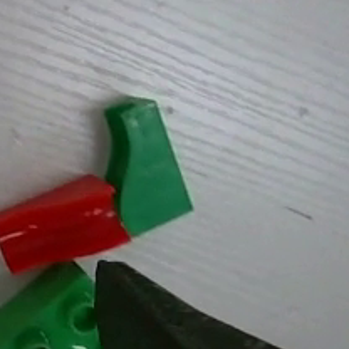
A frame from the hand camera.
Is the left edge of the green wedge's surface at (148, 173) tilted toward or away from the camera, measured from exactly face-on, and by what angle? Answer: toward by 21 degrees
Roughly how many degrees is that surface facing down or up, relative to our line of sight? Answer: down by 11 degrees
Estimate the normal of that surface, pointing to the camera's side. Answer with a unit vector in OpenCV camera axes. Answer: (0.38, 0.18, -0.91)
